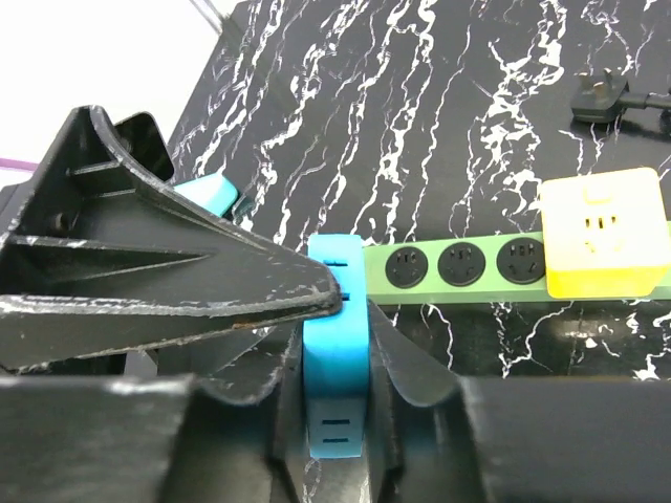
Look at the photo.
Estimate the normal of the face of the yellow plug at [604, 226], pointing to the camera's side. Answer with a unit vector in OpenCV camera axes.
x=-0.44, y=-0.35, z=-0.83

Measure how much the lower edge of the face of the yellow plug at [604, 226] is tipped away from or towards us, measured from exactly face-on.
23° towards

